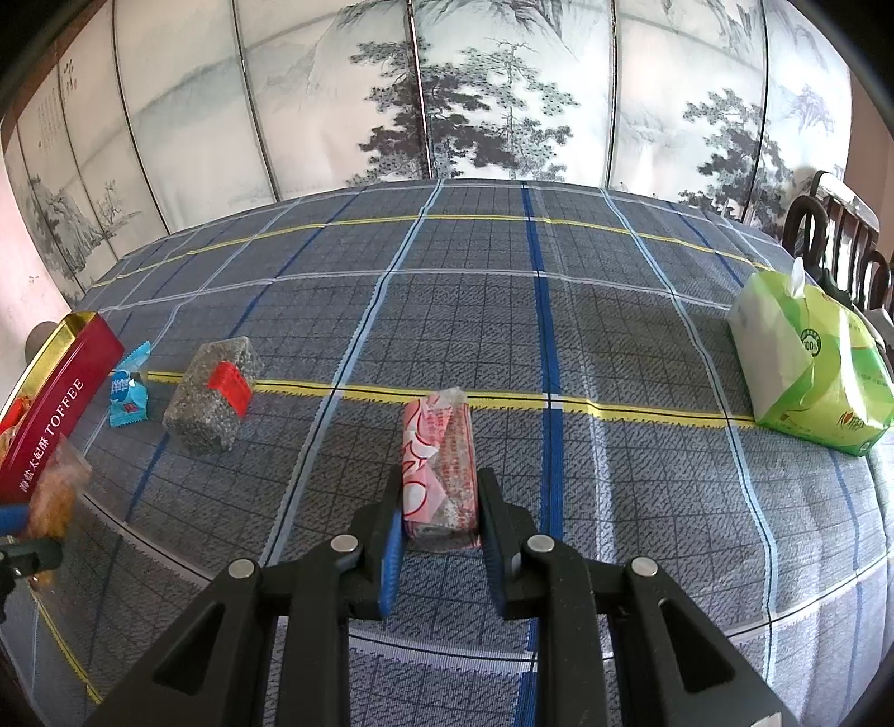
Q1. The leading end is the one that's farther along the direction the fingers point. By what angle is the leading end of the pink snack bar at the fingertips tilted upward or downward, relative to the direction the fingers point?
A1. 39° up

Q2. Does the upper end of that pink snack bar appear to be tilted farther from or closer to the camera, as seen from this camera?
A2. farther

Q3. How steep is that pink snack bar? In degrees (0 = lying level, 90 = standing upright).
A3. 4°

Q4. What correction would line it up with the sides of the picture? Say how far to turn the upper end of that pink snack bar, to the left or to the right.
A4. turn it 2° right

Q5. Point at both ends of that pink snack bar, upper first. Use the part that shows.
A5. (436, 388) and (442, 551)

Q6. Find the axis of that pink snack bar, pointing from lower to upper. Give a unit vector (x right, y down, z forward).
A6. (-0.04, -0.76, 0.65)

